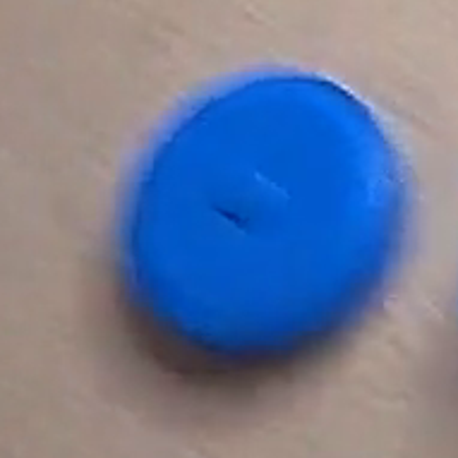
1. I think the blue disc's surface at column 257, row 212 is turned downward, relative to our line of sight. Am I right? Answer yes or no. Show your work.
Normal (right, down, forward): [-0.40, -0.38, -0.84]
Result: no
